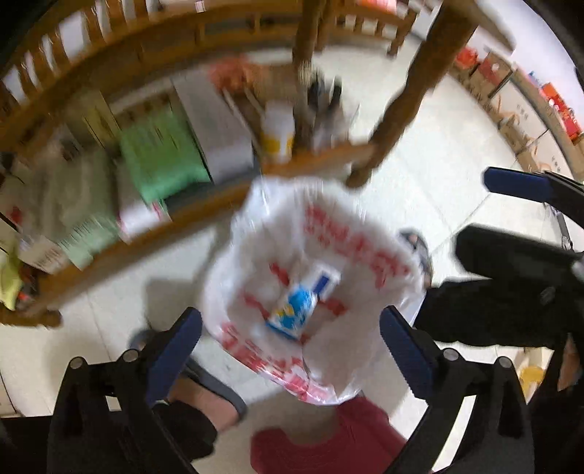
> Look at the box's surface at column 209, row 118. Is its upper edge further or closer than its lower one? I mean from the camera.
further
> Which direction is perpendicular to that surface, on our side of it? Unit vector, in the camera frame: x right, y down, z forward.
(0.14, -0.33, -0.93)
